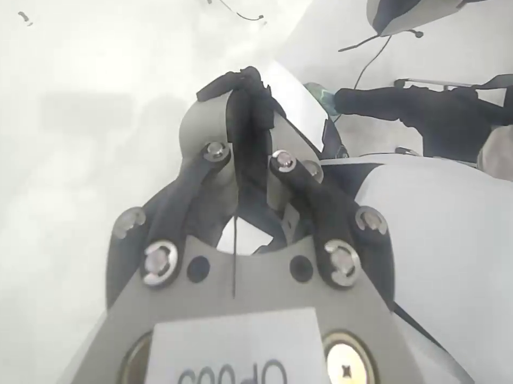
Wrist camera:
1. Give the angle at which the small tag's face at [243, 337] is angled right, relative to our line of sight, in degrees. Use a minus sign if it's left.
-2
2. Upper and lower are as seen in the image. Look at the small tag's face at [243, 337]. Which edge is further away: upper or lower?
The upper edge.
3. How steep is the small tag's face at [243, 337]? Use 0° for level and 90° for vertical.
68°.
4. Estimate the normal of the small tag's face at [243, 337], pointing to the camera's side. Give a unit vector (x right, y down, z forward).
x=0.00, y=-0.63, z=-0.77
